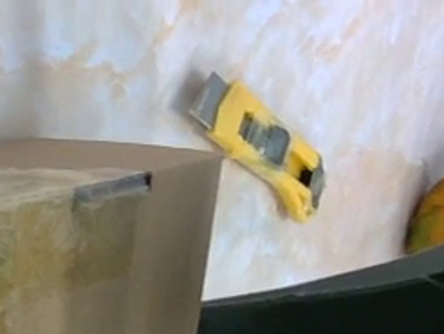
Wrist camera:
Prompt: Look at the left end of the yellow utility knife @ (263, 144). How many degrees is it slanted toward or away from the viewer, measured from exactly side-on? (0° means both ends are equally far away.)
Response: 63 degrees toward

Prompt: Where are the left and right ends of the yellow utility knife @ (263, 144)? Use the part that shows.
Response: (200, 87) and (327, 202)

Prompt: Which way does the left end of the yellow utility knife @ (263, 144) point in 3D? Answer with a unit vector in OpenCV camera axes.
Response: [-0.38, -0.30, -0.88]

